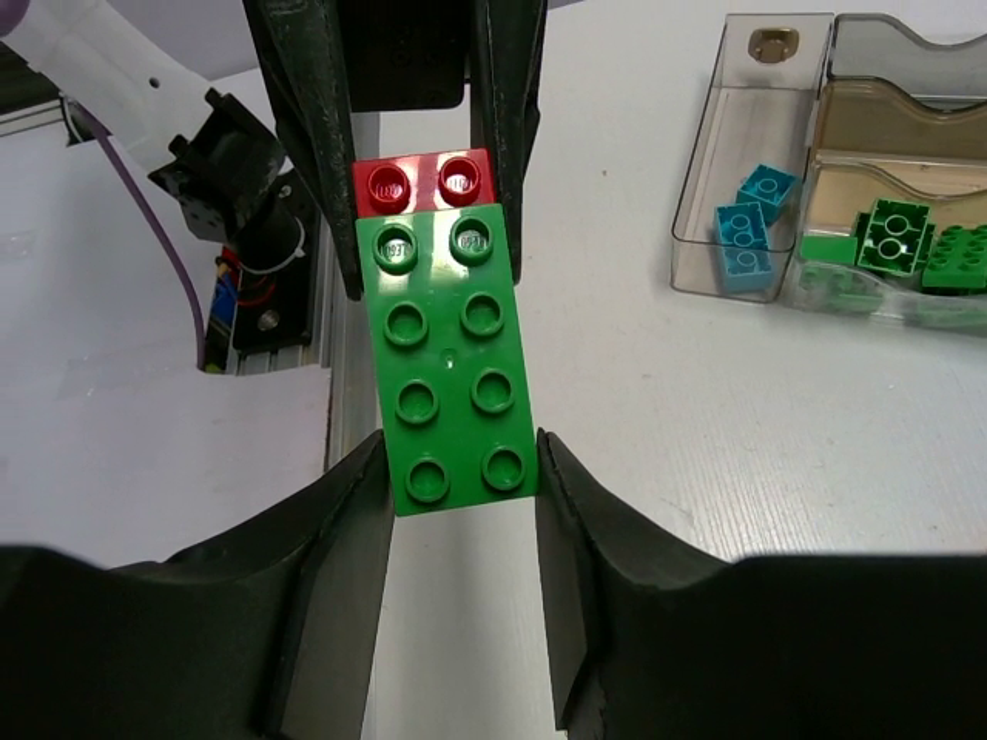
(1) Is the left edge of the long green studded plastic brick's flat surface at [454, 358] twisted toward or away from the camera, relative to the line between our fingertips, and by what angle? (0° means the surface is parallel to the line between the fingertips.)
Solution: 5° toward
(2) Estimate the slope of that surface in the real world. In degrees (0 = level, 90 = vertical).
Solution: 28°
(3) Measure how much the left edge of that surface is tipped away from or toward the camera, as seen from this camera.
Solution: 1° toward
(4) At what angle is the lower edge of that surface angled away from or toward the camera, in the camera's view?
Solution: 8° toward
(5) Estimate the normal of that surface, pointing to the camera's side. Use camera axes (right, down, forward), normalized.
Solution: [0.08, -0.11, -0.99]
